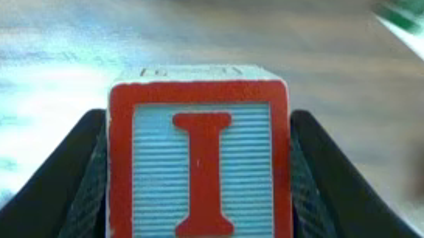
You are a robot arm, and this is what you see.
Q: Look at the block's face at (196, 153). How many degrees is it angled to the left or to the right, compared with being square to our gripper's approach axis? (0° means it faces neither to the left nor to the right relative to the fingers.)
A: 10° right.
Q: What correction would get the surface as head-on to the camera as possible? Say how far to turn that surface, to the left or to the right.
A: Turn it 8° left.
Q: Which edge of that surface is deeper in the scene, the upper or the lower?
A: Lower.
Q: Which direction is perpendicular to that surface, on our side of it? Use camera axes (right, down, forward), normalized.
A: (0.17, 0.14, -0.97)
